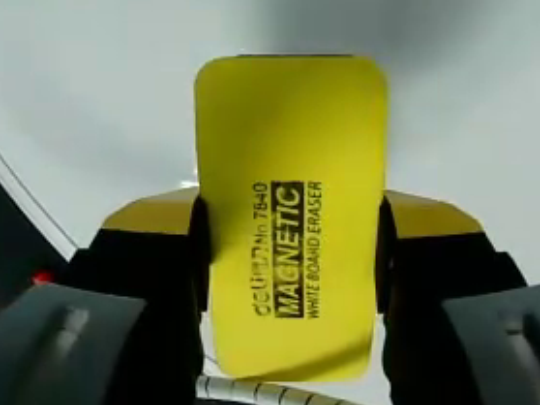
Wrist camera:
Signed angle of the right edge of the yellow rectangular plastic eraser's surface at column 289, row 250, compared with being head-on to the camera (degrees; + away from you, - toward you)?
-2
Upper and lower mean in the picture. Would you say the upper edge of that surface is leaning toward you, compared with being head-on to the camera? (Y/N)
Y
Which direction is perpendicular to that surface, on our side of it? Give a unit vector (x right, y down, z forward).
x=-0.08, y=0.33, z=-0.94
